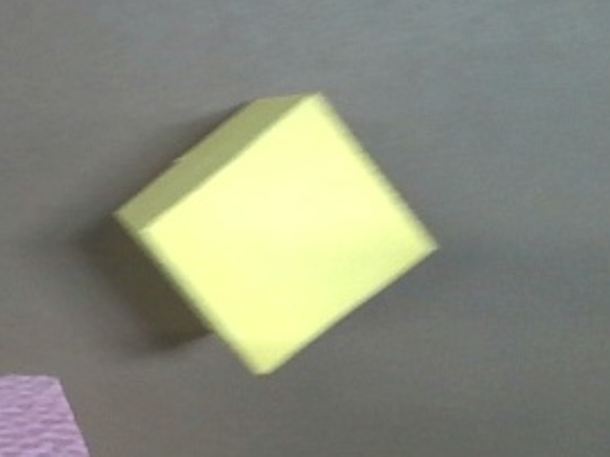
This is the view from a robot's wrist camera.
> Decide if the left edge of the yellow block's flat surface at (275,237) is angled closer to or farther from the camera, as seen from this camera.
Closer.
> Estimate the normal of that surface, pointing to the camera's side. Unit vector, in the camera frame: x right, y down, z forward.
(0.31, 0.10, -0.95)
